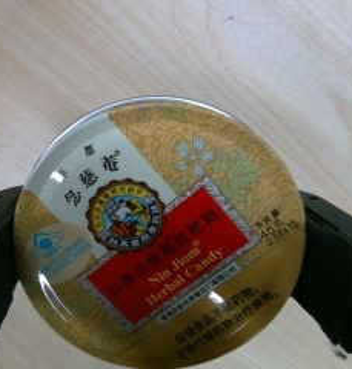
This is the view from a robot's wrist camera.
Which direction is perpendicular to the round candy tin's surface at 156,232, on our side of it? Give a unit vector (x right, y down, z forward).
[0.14, 0.24, -0.96]

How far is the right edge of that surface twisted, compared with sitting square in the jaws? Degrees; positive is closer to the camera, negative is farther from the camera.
2

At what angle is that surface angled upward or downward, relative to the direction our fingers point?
upward by 4°

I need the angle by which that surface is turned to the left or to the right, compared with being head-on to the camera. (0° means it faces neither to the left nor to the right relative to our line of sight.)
to the right by 5°

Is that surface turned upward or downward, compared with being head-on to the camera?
downward

